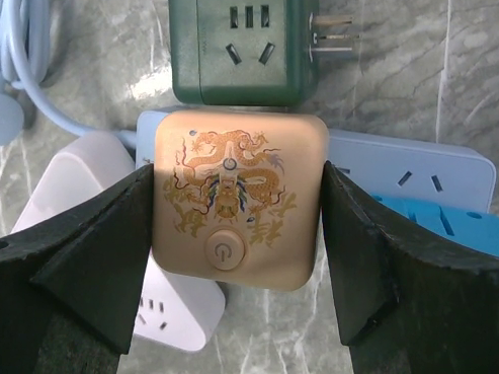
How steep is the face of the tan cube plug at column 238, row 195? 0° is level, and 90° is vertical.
11°.
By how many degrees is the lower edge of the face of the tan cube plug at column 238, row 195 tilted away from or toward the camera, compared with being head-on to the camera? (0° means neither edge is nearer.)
12° away.
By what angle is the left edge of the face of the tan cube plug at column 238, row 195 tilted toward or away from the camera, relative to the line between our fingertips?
8° away.
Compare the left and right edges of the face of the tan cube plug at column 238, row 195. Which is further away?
Left.
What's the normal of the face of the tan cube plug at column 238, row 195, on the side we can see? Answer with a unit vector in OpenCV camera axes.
[-0.15, 0.19, -0.97]
